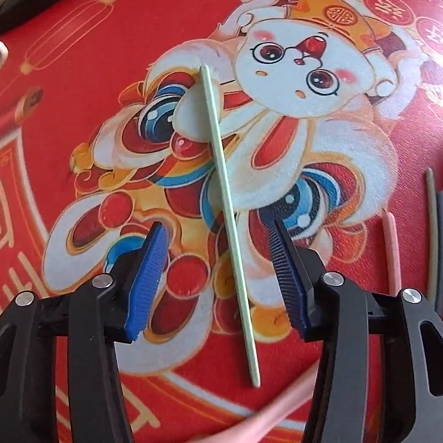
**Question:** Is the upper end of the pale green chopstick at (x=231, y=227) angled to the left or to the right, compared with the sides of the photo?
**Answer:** To the left.

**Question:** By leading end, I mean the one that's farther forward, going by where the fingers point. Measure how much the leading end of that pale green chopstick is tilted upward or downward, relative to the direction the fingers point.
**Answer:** Upward by 48 degrees.

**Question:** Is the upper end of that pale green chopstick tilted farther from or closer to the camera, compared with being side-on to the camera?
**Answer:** Farther from the camera.

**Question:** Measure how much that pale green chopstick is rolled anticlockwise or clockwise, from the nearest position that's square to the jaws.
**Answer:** Anticlockwise by 11 degrees.

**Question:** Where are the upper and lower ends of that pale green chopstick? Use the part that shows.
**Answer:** (x=204, y=64) and (x=256, y=387)

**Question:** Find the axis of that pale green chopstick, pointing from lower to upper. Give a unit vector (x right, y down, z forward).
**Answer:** (-0.14, -0.96, 0.25)

